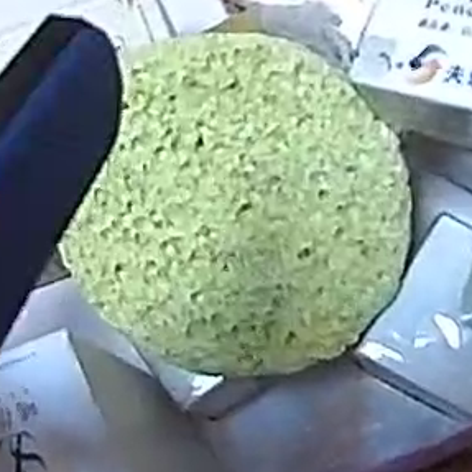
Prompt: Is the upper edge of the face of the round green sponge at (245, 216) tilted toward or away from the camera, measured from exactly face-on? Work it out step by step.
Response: Normal (right, down, forward): x=-0.11, y=0.18, z=-0.98
Result: Toward.

